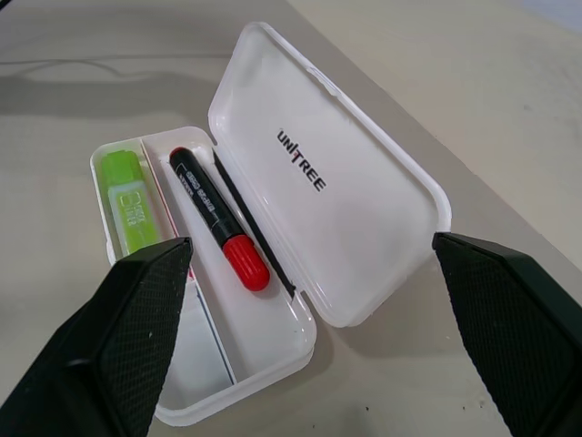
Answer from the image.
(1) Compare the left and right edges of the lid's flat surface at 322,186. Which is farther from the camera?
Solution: Left.
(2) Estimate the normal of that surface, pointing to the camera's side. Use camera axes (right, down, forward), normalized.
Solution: [-0.75, -0.04, -0.66]
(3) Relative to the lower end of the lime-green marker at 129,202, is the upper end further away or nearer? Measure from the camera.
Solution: Further away.
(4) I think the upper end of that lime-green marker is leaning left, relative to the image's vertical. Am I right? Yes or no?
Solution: Yes.
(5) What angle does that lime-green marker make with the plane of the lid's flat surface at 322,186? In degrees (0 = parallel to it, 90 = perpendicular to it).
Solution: 1°.
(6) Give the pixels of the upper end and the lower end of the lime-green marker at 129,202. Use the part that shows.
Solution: 115,151 and 143,250
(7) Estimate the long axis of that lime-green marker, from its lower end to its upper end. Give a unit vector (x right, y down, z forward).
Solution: [-0.44, -0.72, 0.53]
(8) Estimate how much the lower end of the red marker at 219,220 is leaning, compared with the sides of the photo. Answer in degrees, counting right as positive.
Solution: 32
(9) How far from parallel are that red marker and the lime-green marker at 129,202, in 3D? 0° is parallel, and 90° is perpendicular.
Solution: 6°.
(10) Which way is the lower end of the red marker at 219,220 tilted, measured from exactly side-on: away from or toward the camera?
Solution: Toward.
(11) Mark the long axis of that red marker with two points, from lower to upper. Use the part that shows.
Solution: 262,289 and 175,149
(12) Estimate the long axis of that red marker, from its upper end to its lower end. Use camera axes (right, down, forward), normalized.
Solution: [0.53, 0.69, -0.49]
